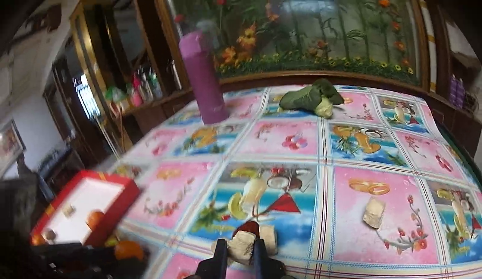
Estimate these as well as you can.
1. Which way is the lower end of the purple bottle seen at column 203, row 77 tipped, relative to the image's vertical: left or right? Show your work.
Ends: lower column 217, row 122; upper column 188, row 33
Result: Right.
